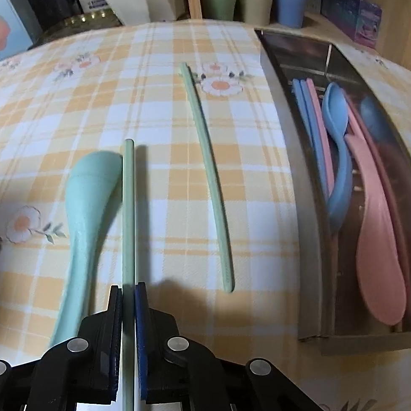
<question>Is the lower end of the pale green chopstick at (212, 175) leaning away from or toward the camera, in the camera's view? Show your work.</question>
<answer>Ends: lower (229, 292); upper (182, 62)
Axis, upper to lower (right, down, forward): x=0.12, y=0.84, z=-0.52
Result: toward</answer>
